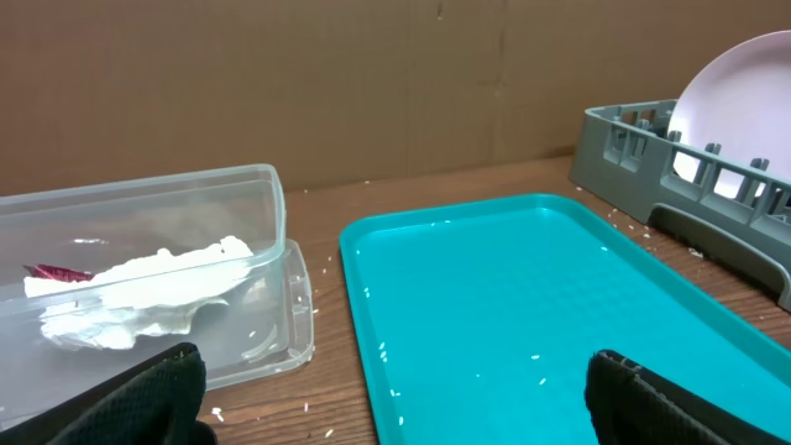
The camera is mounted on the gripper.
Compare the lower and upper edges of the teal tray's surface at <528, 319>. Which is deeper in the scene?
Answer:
Upper.
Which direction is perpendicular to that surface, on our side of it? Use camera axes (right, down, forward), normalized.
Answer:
x=-0.03, y=-0.87, z=-0.49
